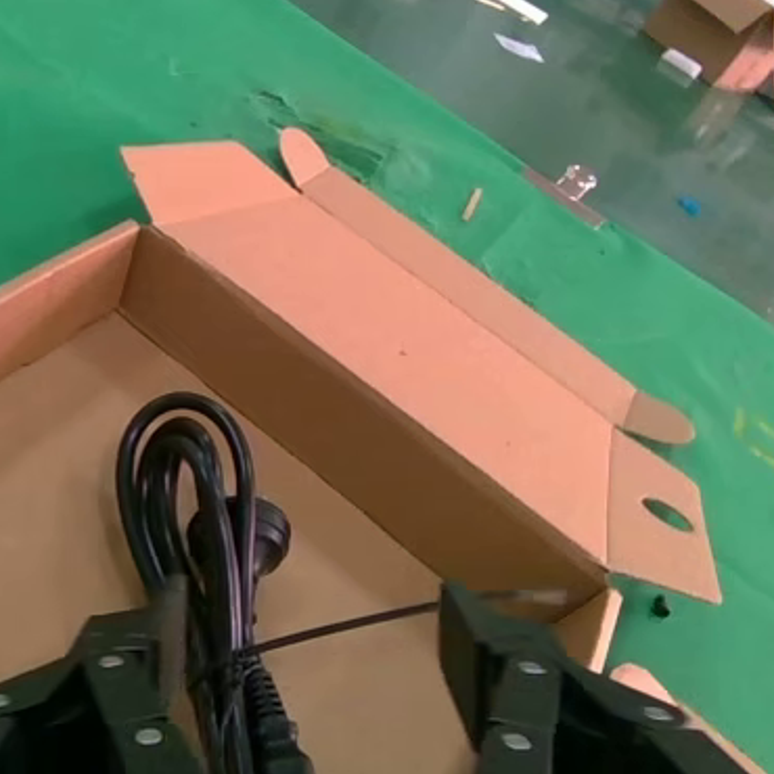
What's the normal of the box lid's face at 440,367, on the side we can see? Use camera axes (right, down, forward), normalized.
x=0.55, y=-0.74, z=-0.38
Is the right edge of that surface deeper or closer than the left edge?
deeper
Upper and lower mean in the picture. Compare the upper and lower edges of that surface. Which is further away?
the upper edge
